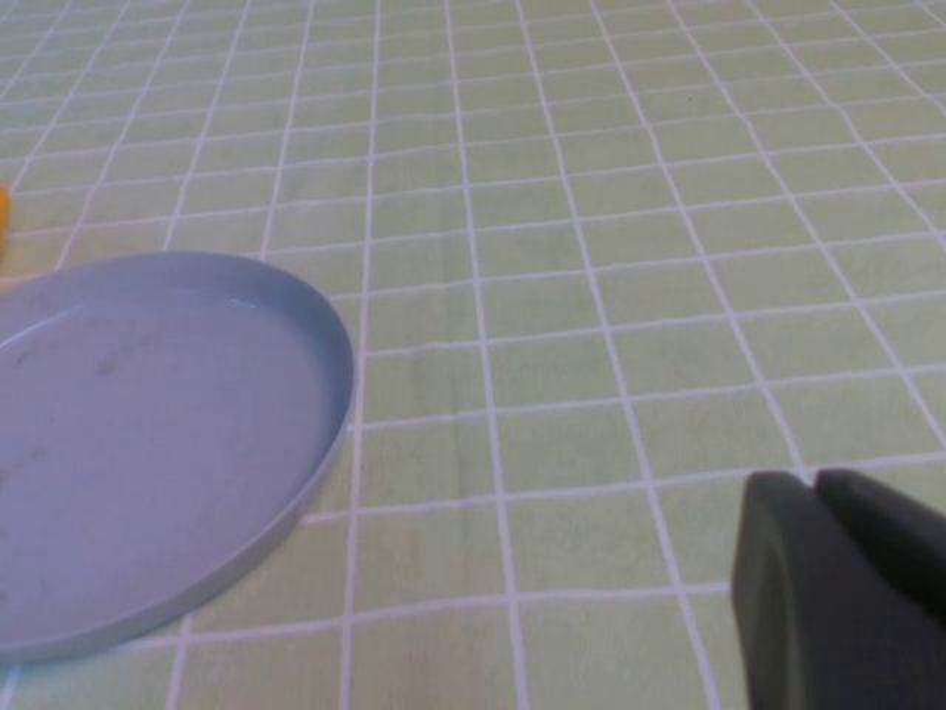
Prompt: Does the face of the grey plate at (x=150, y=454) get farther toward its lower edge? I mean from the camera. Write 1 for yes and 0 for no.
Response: 0

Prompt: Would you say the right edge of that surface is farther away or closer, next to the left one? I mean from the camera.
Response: closer

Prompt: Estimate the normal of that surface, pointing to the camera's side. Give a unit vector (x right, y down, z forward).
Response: (-0.09, -0.74, -0.66)

